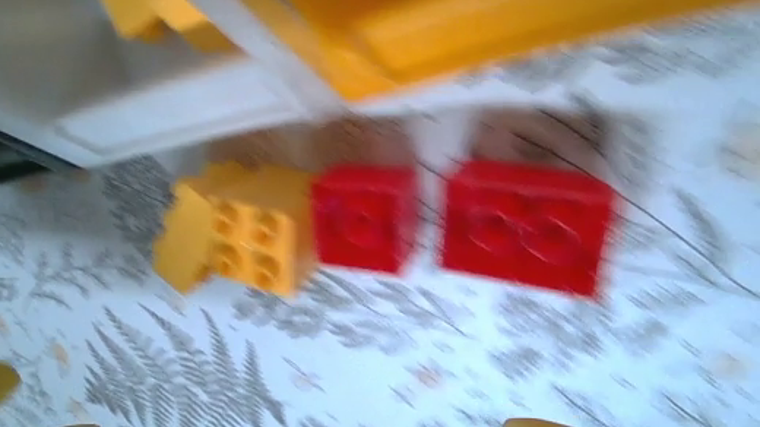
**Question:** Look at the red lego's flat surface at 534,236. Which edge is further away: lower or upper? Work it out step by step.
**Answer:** Normal (right, down, forward): [-0.36, 0.34, -0.87]
Result: The lower edge

